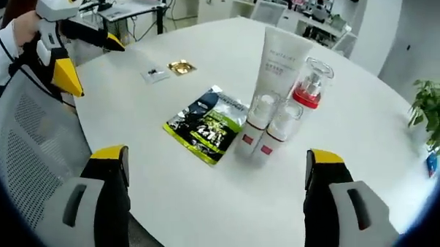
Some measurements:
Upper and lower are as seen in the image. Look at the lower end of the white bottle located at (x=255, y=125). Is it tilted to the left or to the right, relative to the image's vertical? Left
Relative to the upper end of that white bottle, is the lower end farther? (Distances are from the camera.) Yes
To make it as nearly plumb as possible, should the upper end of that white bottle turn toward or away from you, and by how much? Turn it toward me by 5°
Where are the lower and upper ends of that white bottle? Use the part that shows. (x=240, y=154) and (x=269, y=95)
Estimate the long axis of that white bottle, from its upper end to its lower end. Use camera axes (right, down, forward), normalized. (-0.18, 0.67, 0.72)
